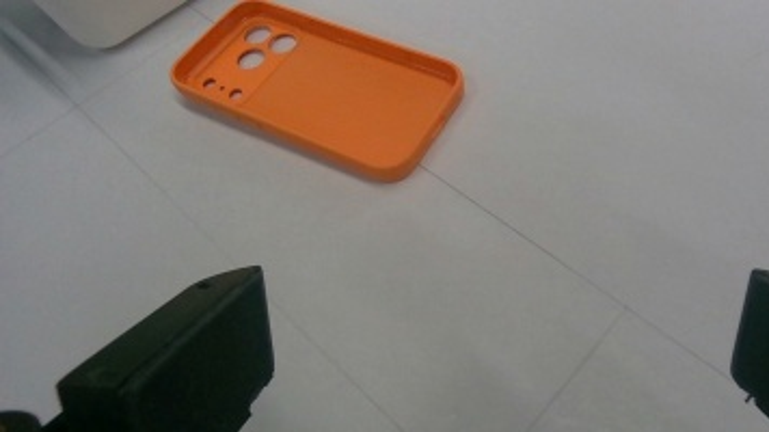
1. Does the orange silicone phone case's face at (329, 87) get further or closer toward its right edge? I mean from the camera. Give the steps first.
Normal (right, down, forward): x=-0.21, y=-0.51, z=-0.84
Result: closer
